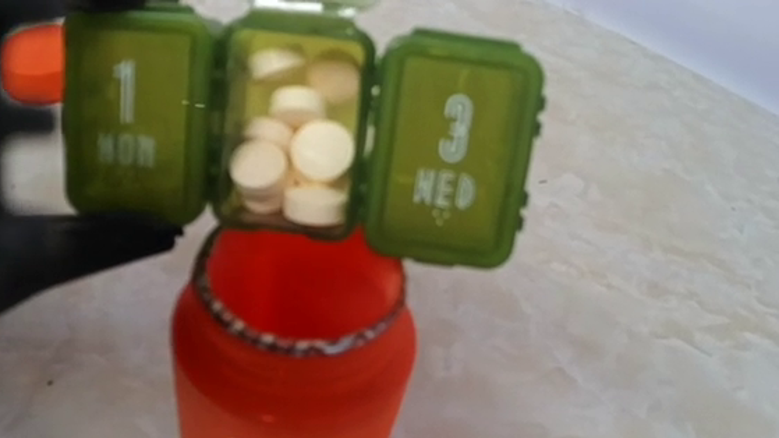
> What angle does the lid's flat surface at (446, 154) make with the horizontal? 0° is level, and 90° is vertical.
61°
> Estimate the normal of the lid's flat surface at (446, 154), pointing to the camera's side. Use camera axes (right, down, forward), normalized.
(-0.03, 0.19, -0.98)
